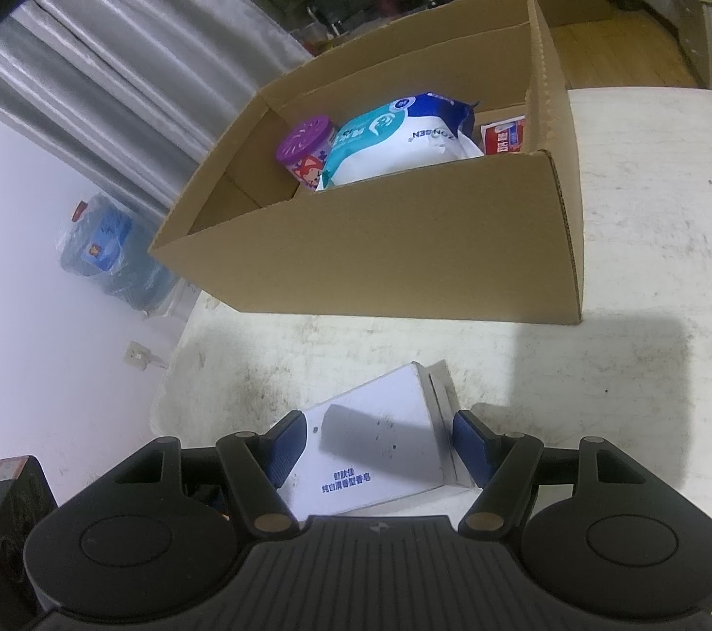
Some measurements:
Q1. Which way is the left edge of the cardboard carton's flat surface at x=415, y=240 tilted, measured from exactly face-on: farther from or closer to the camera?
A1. Farther

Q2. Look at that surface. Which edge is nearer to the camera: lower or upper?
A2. Upper

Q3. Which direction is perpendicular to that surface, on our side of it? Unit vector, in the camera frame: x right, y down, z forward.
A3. (-0.30, 0.89, -0.34)

